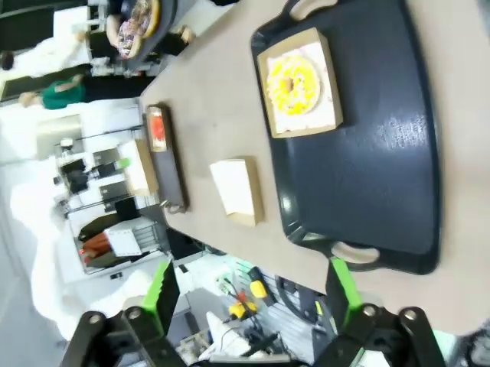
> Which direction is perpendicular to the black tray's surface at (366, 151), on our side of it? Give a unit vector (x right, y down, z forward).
x=-0.80, y=0.23, z=-0.56
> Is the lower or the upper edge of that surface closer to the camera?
upper
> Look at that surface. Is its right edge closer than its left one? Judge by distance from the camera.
yes
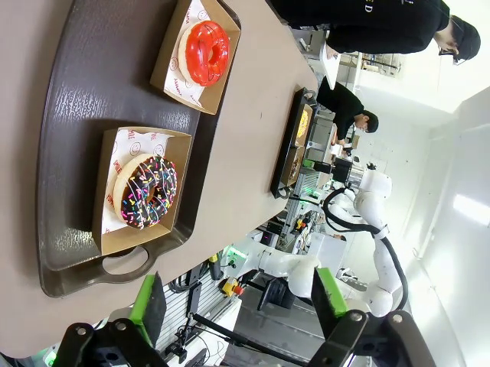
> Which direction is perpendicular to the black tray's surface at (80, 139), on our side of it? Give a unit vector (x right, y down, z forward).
x=0.87, y=0.28, z=-0.40
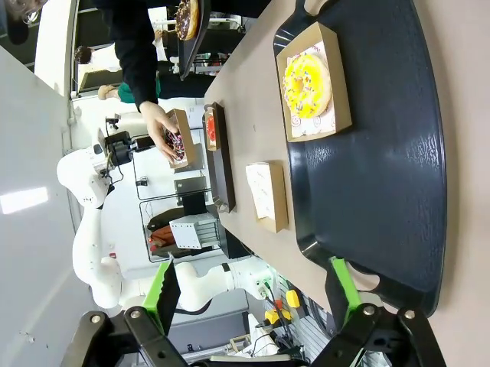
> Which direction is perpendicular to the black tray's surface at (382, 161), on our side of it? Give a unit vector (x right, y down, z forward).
x=-0.94, y=0.14, z=-0.31
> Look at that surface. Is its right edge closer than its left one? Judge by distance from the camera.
yes
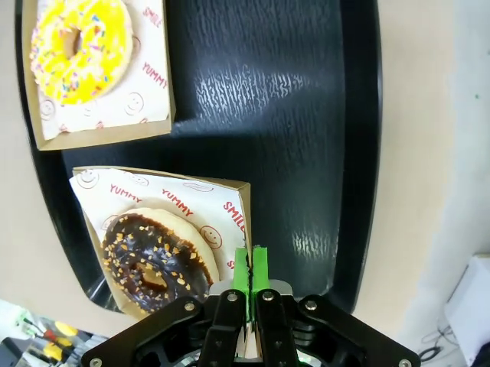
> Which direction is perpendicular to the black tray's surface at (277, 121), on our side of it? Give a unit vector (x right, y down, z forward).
x=-0.10, y=0.38, z=-0.92
